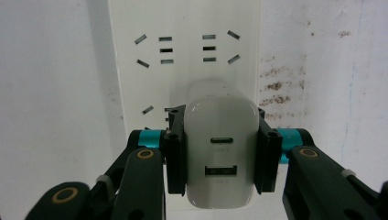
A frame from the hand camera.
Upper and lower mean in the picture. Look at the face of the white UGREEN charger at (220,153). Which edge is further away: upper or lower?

the lower edge

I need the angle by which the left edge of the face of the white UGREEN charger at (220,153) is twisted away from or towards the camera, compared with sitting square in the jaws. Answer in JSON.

{"direction": "none", "degrees": 0}

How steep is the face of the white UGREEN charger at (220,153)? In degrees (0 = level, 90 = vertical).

1 degree

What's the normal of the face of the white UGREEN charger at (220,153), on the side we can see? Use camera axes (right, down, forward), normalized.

(0.00, 0.23, -0.97)

